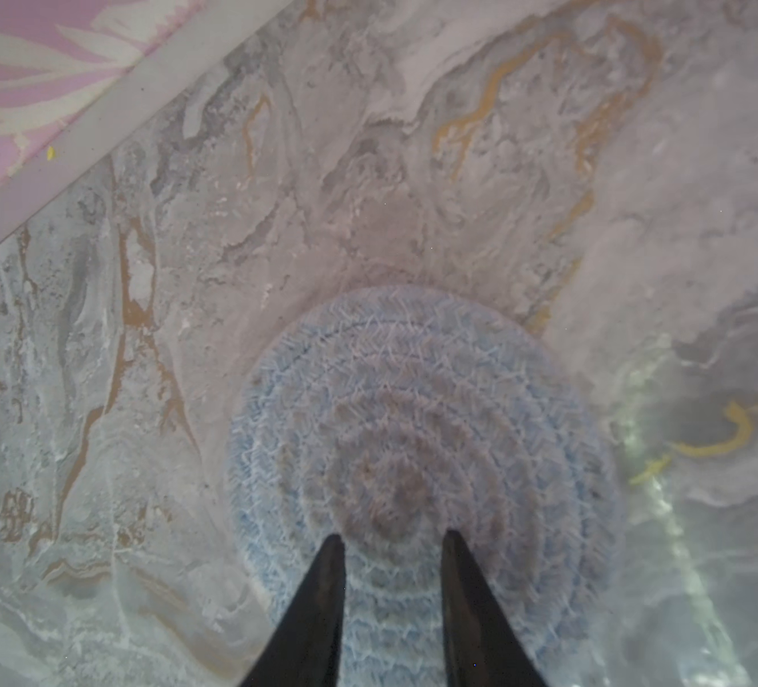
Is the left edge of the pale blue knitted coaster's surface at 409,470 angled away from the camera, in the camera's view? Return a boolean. True
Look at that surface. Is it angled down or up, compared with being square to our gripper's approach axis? Up.
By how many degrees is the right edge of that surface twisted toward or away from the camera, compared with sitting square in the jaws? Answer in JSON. {"direction": "toward", "degrees": 15}
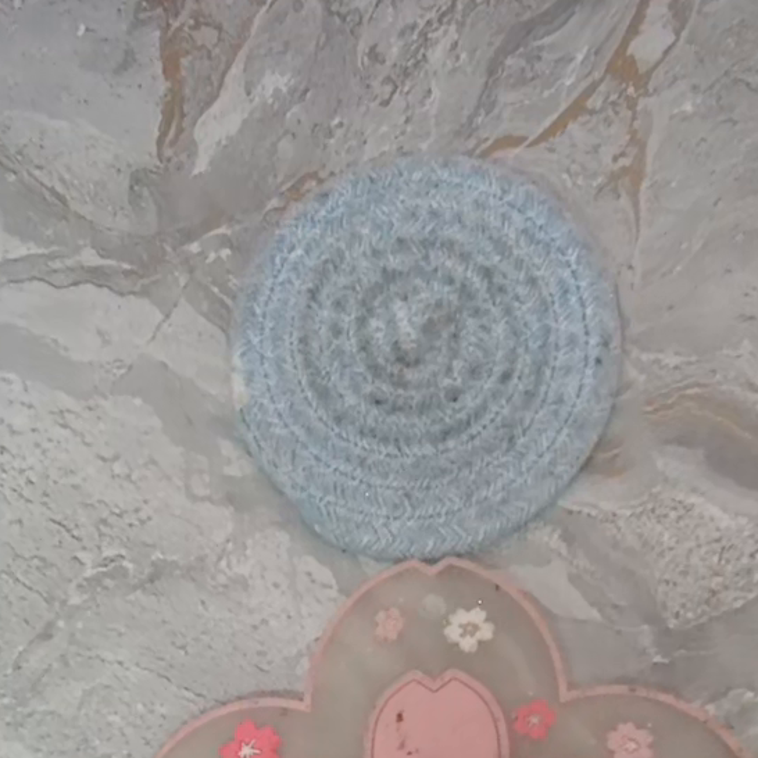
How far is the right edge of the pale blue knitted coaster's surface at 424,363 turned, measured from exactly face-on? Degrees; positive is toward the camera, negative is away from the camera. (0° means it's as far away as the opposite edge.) 0
